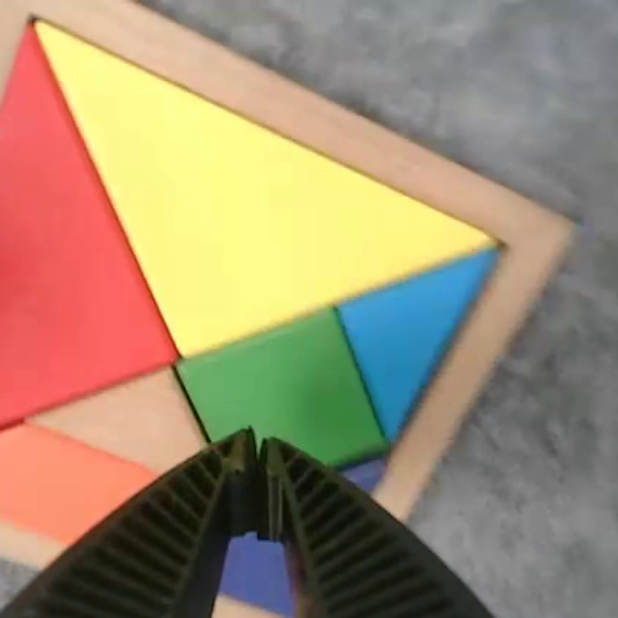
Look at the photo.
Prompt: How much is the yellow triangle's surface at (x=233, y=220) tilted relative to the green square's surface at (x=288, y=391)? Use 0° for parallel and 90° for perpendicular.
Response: 1°

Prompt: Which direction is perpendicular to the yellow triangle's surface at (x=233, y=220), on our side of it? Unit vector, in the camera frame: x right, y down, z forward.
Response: x=0.06, y=0.26, z=-0.96

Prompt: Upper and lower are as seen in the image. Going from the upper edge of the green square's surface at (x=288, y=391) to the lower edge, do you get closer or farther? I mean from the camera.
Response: farther

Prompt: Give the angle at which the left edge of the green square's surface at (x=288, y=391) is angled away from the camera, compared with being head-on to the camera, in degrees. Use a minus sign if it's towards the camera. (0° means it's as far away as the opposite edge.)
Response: -3

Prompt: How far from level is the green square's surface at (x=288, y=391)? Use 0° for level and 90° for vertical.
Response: 1°

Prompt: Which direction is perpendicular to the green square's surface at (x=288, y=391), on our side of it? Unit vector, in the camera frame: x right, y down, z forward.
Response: x=0.07, y=0.24, z=-0.97

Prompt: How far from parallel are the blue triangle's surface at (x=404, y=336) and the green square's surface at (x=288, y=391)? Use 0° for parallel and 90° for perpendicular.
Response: 2°

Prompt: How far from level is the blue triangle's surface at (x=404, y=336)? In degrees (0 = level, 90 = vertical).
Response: 1°

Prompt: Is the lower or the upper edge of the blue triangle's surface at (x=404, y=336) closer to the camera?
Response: upper

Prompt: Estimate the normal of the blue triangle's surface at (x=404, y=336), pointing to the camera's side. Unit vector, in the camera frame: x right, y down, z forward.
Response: x=0.04, y=0.25, z=-0.97

